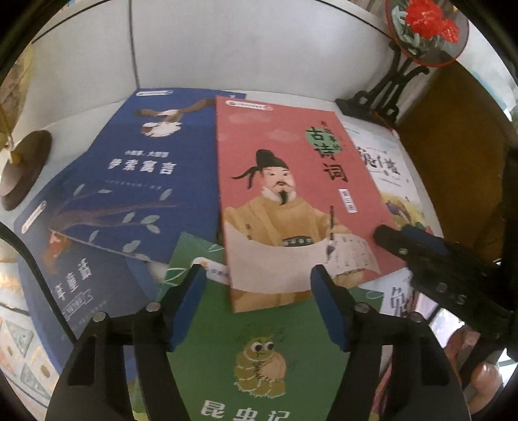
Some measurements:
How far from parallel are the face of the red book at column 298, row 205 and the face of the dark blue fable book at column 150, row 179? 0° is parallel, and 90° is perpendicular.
3°.
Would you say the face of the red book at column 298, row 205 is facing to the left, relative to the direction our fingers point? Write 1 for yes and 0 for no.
0
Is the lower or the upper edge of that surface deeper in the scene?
Upper.
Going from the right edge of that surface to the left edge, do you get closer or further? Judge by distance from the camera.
Closer.
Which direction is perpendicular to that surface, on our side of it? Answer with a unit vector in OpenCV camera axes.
(0.21, -0.48, -0.85)
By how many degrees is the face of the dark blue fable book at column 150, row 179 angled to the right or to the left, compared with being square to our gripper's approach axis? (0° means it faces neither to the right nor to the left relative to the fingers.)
11° right.
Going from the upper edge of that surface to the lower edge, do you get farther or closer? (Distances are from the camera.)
Closer.
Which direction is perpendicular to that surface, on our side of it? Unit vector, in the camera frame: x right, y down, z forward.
(0.17, -0.46, -0.87)
